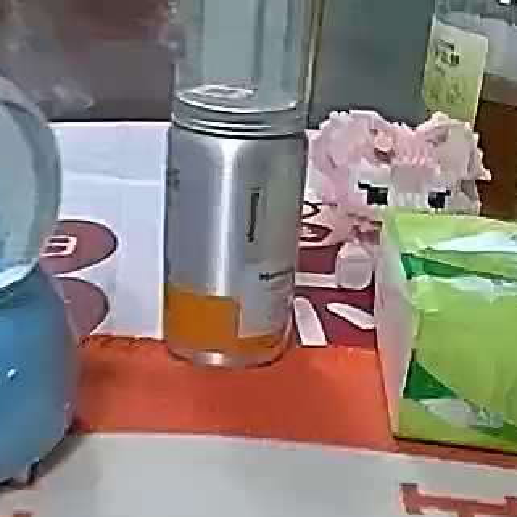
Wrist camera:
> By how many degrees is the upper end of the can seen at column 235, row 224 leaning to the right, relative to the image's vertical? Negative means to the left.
4
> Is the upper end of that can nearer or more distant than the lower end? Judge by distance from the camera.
Nearer.
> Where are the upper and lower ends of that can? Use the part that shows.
column 243, row 85 and column 226, row 365
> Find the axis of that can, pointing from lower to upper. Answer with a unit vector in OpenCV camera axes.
[0.07, -0.94, -0.32]
